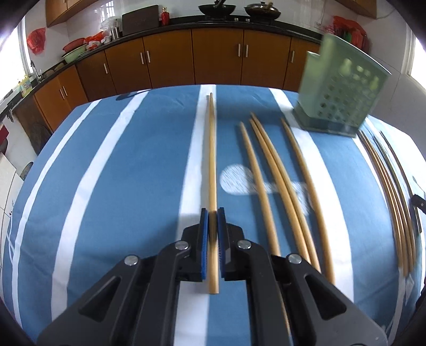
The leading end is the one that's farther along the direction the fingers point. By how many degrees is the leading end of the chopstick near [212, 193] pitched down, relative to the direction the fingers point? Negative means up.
-36
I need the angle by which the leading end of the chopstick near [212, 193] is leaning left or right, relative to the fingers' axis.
0°.
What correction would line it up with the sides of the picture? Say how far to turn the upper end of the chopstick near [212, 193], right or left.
0°.
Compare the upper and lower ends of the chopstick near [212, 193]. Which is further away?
Upper.
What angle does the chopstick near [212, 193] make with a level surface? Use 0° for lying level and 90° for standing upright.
2°.
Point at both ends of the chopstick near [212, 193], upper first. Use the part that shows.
[212, 93] and [213, 293]
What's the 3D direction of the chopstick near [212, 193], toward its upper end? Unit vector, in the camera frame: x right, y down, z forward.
x=0.00, y=-0.78, z=0.63
